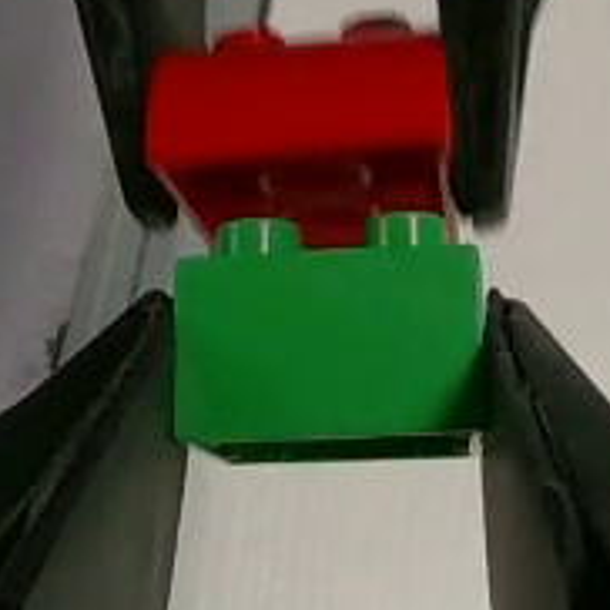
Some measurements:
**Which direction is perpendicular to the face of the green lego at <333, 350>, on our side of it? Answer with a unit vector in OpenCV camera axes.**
x=-0.09, y=-0.16, z=-0.98

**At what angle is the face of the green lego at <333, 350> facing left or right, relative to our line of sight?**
4 degrees left

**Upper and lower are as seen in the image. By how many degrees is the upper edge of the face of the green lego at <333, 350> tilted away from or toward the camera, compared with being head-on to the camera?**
7 degrees away from the camera

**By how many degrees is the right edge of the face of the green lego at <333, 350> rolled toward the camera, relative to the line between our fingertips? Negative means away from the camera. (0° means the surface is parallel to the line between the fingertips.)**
2

